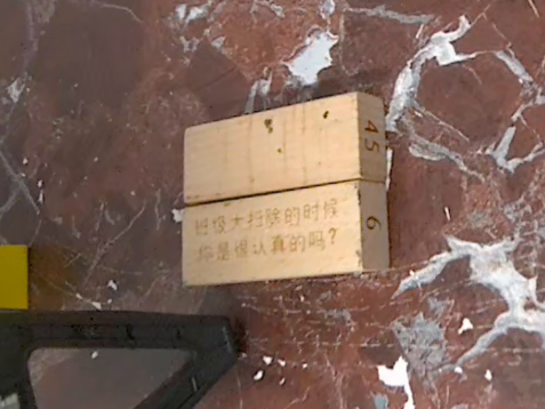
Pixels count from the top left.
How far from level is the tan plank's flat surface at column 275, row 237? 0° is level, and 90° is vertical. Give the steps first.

Normal (right, down, forward): [-0.69, -0.06, -0.73]
Up: [-0.68, -0.05, -0.73]
Result: 1 degree

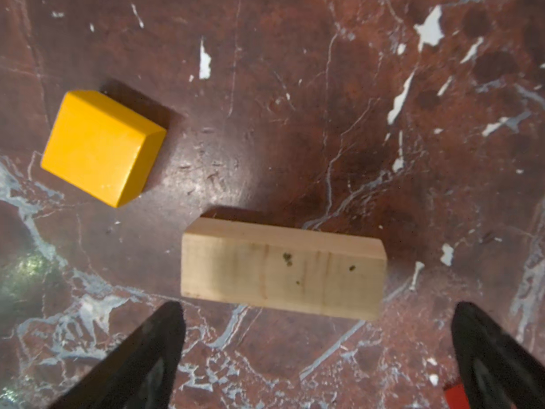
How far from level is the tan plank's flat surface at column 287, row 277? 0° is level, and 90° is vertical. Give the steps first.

Normal (right, down, forward): [-0.18, 0.33, -0.93]
Up: [-0.18, 0.36, -0.92]
Result: 1 degree

